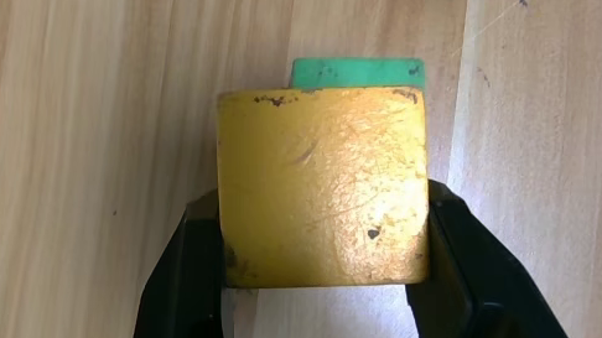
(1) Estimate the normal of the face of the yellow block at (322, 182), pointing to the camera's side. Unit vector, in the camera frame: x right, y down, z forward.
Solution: [0.04, -0.03, -1.00]
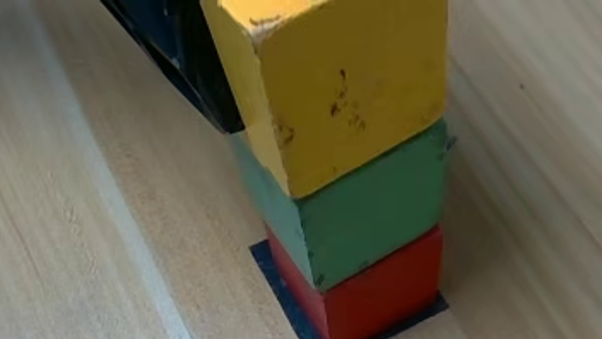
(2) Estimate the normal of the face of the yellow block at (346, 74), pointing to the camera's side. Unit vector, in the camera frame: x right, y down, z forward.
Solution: [0.47, 0.56, -0.69]
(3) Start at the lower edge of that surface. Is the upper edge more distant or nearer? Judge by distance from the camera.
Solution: nearer
